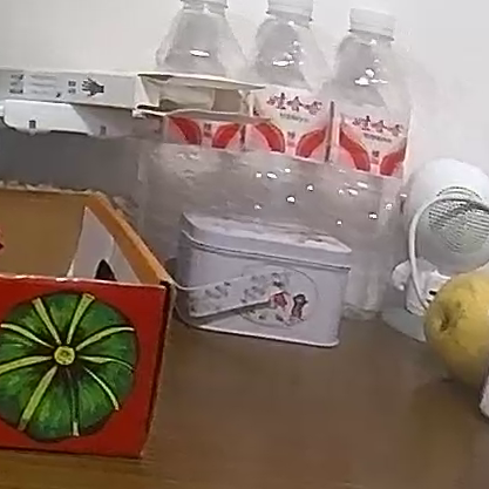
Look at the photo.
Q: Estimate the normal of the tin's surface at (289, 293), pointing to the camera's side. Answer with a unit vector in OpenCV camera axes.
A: (0.25, 0.13, -0.96)
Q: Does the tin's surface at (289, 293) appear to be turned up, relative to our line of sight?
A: No
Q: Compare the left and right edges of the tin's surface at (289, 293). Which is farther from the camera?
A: The right edge
